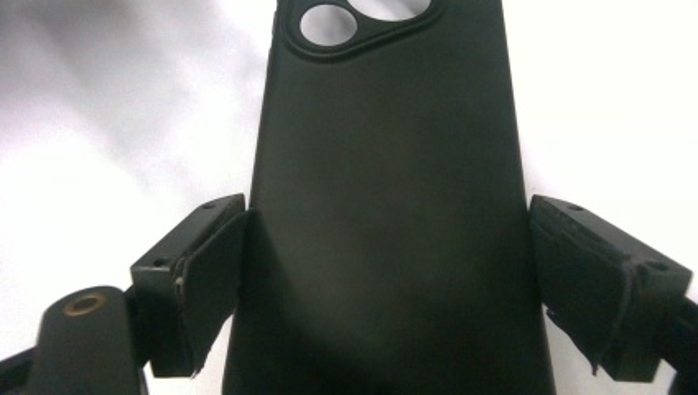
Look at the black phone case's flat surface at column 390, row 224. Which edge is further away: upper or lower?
The upper edge
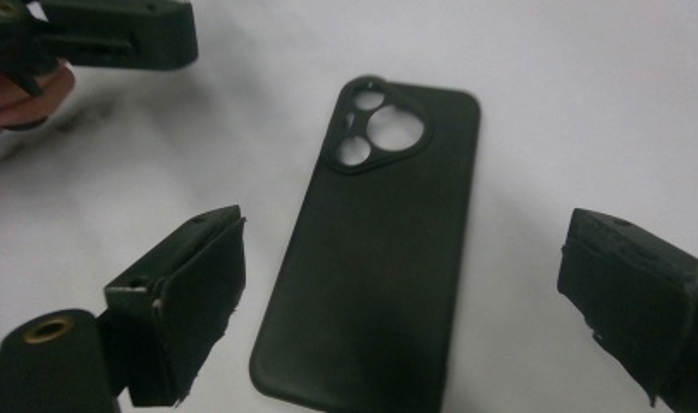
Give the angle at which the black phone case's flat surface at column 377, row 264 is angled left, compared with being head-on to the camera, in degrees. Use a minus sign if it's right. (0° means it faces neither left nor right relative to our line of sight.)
4
